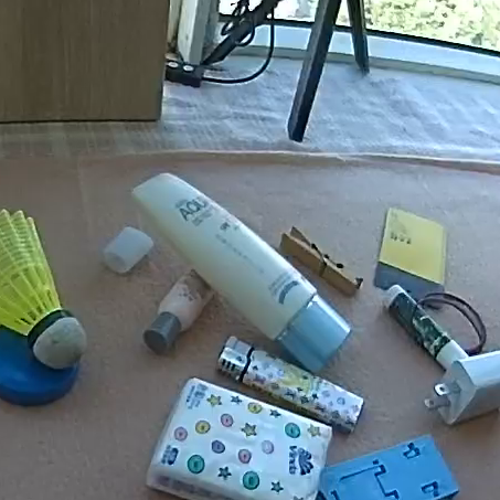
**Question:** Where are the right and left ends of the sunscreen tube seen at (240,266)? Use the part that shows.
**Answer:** (336,355) and (141,180)

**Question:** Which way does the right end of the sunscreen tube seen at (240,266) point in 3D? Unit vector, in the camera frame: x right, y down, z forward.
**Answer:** [0.74, 0.65, -0.16]

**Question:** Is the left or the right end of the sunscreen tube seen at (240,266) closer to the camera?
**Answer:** Right.

